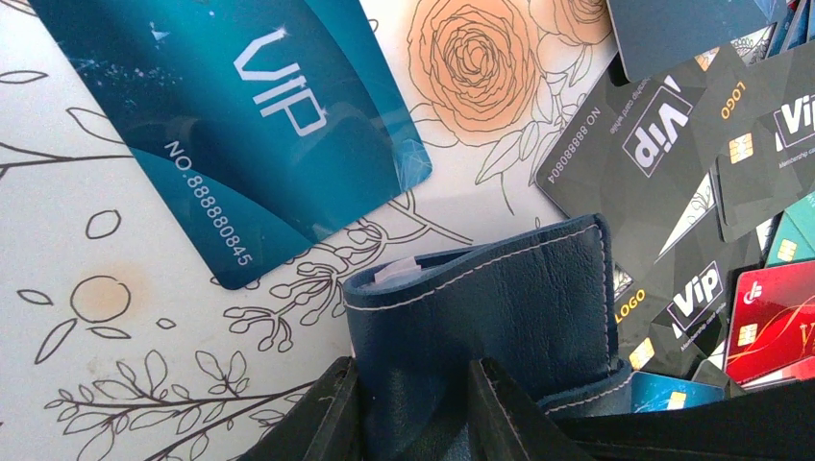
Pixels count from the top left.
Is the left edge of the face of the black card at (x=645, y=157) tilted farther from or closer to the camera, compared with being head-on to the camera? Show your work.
Normal (right, down, forward): x=0.36, y=0.08, z=-0.93
Result: Closer to the camera.
